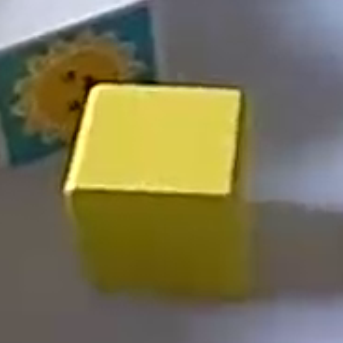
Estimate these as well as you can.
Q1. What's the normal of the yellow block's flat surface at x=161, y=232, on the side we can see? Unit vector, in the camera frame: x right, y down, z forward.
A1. [-0.13, 0.72, -0.68]

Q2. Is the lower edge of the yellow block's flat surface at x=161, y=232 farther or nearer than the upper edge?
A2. farther

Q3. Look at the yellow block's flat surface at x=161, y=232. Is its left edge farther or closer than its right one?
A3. farther

